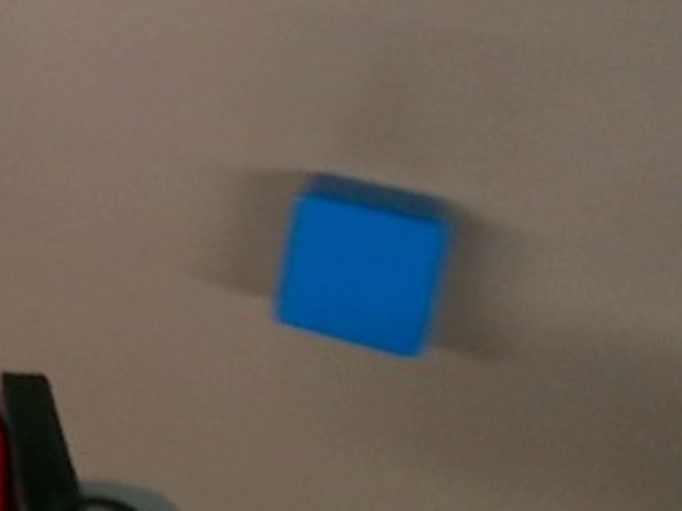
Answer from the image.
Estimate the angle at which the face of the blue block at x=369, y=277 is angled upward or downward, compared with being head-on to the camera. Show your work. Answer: Normal (right, down, forward): (-0.09, 0.24, -0.97)
Result: down by 15 deg
